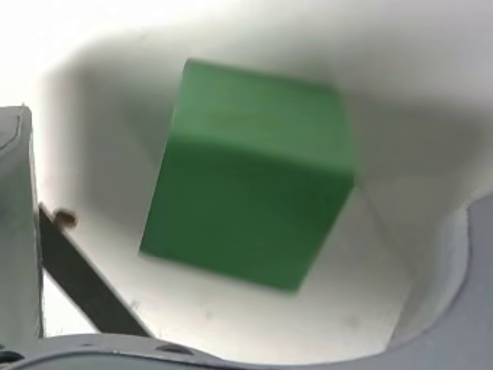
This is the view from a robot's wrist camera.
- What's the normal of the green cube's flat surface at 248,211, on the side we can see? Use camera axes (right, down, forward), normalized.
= x=0.00, y=0.56, z=-0.83
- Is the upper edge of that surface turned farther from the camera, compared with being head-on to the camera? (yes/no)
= no
